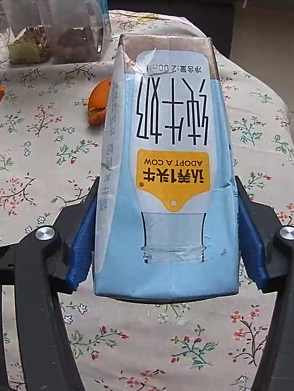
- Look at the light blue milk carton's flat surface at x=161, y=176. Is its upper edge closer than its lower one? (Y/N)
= N
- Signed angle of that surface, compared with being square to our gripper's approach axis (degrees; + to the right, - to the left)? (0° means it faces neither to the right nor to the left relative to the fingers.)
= 7
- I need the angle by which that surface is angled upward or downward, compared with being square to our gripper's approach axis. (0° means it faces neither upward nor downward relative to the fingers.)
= 45° up
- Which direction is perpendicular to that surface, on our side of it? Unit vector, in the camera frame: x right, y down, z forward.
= (0.01, -0.22, -0.97)
